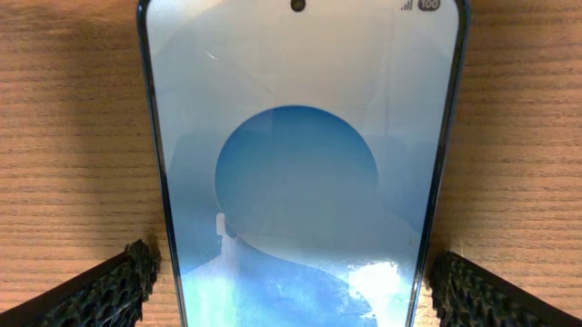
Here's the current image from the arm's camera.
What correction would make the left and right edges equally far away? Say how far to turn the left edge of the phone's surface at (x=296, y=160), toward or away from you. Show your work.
Normal (right, down, forward): (-0.04, 0.30, -0.95)
Result: Turn it 2° toward me.

